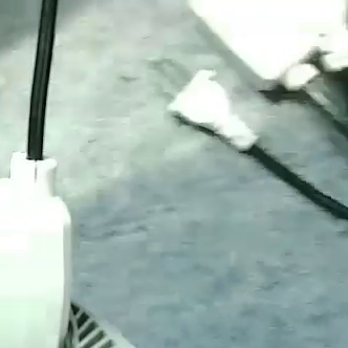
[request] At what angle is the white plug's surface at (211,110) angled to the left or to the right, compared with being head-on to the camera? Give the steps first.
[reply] Normal (right, down, forward): x=0.04, y=-0.06, z=-1.00
Result: to the right by 6 degrees
